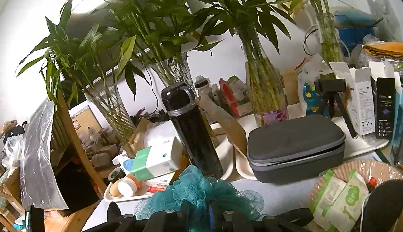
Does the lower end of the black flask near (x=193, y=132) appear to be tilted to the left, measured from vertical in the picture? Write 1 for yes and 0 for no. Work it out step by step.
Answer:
Ends: lower (x=214, y=180); upper (x=172, y=84)
Result: 0
